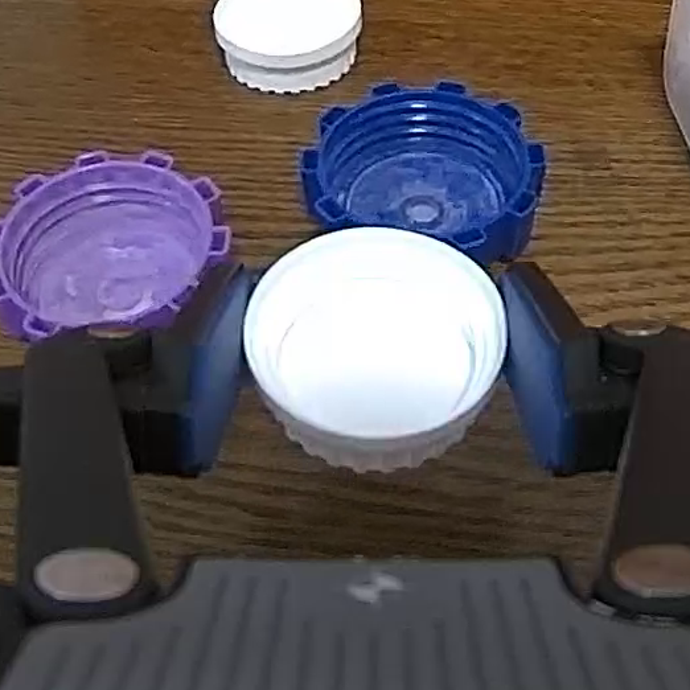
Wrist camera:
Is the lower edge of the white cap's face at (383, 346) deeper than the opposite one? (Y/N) N
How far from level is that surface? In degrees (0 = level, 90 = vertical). 8°
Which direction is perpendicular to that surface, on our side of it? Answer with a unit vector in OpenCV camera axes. (-0.02, -0.48, -0.88)
